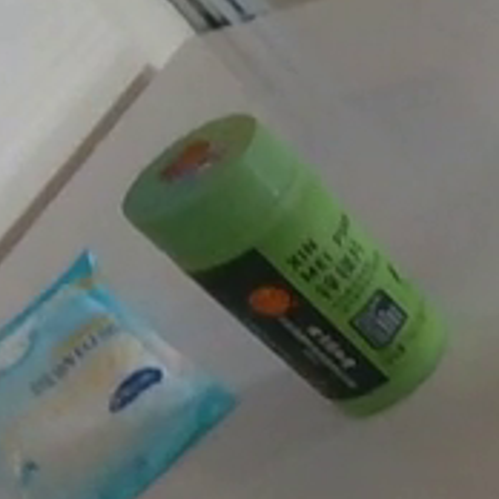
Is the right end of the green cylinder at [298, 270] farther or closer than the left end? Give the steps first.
Ends: right [417, 385]; left [169, 147]
Axis, left to right (right, down, forward): [0.63, 0.67, 0.40]
Result: farther

